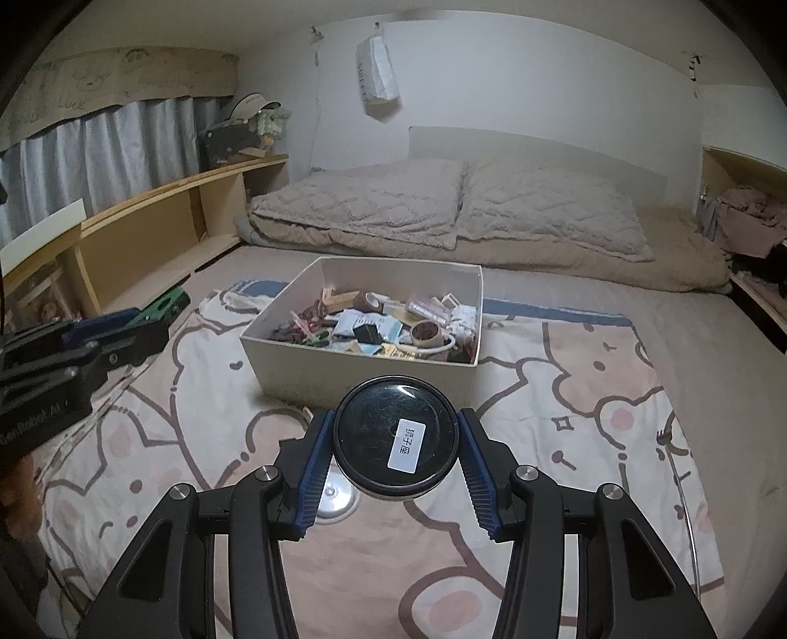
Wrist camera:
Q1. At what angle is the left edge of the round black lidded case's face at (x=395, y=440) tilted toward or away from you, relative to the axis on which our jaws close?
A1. Toward by 1°

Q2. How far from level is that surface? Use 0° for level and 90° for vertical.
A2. 17°

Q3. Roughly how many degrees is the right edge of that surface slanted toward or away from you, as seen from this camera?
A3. Away by 1°

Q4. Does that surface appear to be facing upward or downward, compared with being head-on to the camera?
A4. Up

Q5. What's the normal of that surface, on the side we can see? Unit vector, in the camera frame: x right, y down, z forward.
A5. [0.01, -0.66, -0.75]

